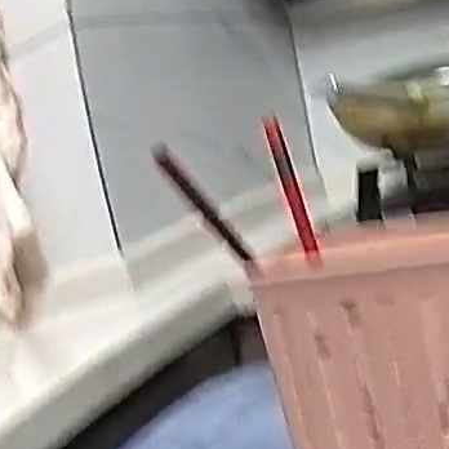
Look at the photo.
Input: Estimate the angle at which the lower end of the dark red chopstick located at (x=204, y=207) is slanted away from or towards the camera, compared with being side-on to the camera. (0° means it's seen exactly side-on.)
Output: 6° away.
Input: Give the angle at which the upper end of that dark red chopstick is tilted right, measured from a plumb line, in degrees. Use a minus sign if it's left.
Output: -26
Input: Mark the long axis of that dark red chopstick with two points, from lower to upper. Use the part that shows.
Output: (x=256, y=266) and (x=154, y=148)
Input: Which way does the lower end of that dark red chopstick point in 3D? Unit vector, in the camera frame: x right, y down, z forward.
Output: [0.64, 0.75, 0.13]
